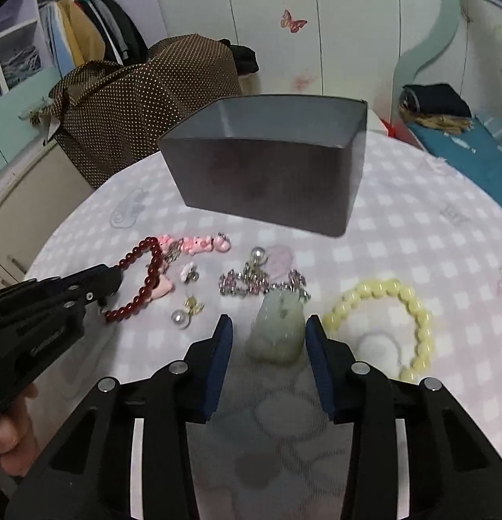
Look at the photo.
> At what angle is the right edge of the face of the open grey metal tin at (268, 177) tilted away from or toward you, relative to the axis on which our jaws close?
Toward by 24 degrees.
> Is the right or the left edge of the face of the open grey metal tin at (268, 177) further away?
Left.
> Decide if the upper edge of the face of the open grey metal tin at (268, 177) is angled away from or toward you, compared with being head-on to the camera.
Toward.
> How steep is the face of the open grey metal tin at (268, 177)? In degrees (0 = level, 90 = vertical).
89 degrees.
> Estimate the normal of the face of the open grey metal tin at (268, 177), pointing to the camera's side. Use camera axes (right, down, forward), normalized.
x=-0.45, y=0.76, z=-0.47
